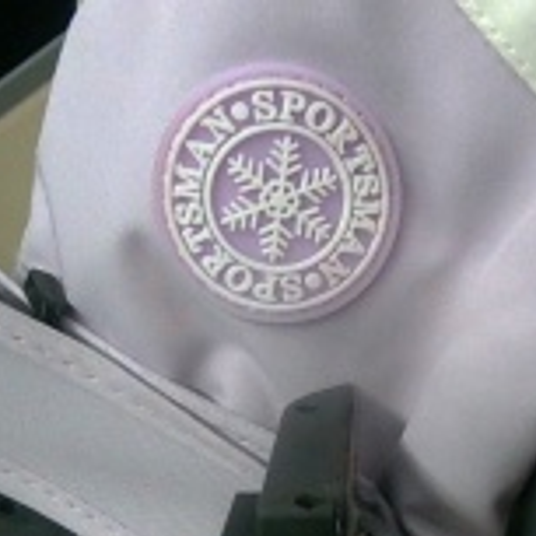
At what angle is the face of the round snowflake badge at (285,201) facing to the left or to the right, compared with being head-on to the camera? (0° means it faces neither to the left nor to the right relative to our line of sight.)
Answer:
12° to the left
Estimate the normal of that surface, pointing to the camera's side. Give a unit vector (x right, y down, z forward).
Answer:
x=-0.22, y=0.17, z=-0.96
